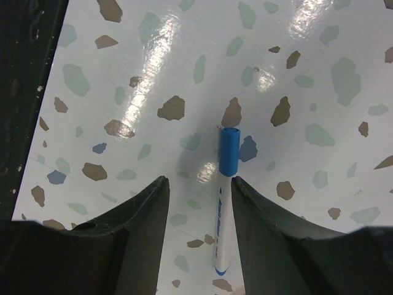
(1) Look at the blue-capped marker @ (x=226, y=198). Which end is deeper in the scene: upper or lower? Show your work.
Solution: Ends: lower (x=221, y=275); upper (x=230, y=127)
Axis, upper to lower (right, down, forward): (0.01, 0.91, 0.42)
Result: The lower end
